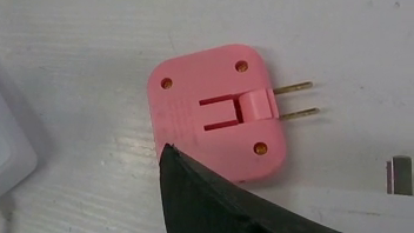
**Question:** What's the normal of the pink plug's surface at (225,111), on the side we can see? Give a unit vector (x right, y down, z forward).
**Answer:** (-0.13, -0.24, -0.96)

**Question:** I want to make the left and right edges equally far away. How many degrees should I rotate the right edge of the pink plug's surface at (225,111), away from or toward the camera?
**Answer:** Turn it away from the camera by 6°.

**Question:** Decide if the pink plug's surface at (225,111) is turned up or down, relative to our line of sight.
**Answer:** Up.

